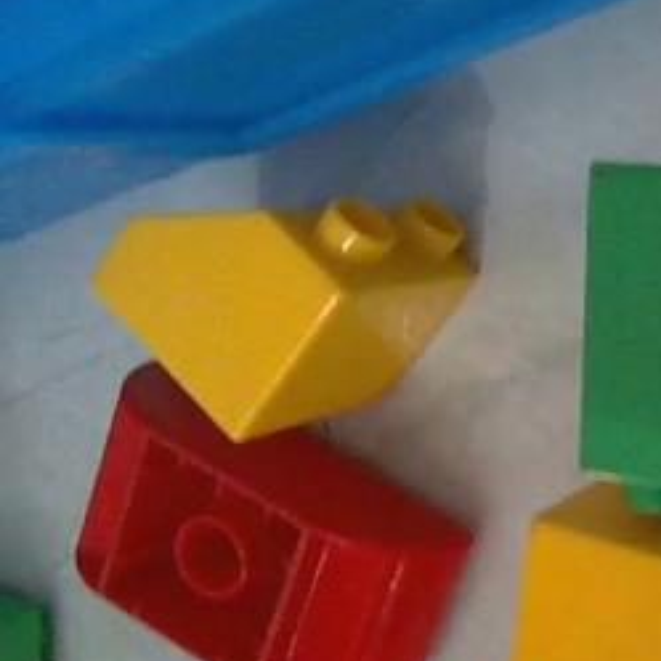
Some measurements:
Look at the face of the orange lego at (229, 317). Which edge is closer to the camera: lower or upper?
Upper.
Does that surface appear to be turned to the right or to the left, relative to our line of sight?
Left.
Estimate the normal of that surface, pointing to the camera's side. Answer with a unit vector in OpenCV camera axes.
x=-0.63, y=0.12, z=-0.77
